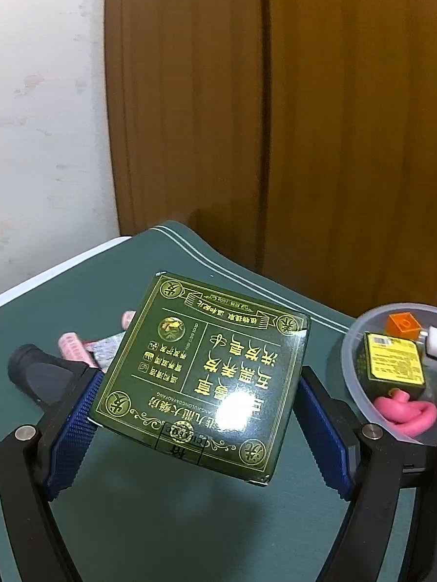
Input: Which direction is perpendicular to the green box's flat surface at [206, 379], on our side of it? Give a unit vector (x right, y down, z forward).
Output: [0.06, -0.52, -0.85]
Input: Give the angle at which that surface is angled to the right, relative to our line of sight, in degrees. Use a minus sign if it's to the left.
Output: 2
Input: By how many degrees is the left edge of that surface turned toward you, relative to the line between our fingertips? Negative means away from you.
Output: 0
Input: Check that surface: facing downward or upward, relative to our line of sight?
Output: up
